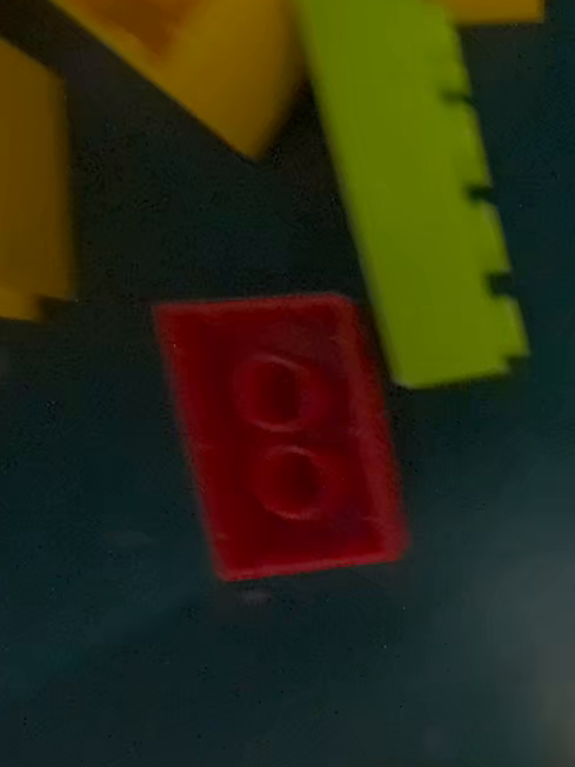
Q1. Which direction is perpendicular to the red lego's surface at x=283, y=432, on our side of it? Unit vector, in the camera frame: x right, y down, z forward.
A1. x=-0.21, y=-0.01, z=-0.98

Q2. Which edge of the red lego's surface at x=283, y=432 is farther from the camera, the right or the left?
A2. The left edge

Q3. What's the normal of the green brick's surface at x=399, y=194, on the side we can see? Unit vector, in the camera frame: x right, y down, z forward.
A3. x=-0.25, y=0.01, z=-0.97

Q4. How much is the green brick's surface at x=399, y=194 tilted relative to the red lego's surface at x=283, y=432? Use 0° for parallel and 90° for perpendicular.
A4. 3 degrees

